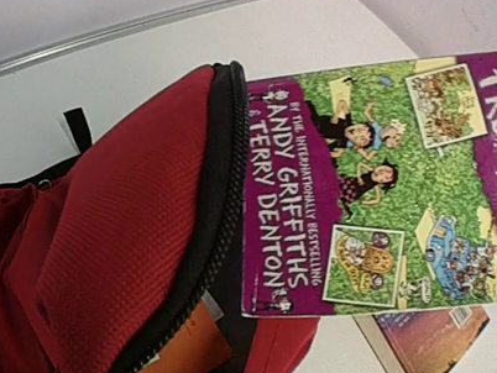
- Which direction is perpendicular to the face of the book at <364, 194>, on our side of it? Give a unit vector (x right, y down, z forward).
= x=-0.14, y=-0.08, z=-0.99
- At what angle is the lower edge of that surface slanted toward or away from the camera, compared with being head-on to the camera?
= toward the camera by 4°
